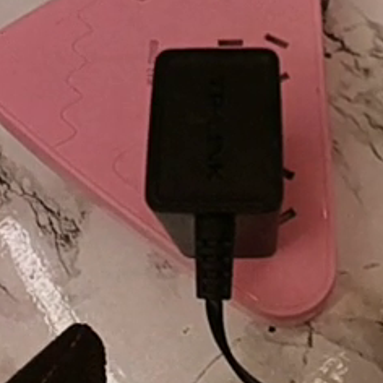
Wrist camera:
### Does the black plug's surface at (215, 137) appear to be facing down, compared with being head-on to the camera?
No

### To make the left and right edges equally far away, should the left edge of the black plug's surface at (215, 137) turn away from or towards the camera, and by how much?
Turn it 6° towards the camera

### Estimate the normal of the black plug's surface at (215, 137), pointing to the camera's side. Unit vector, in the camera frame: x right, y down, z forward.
[-0.14, -0.30, -0.94]

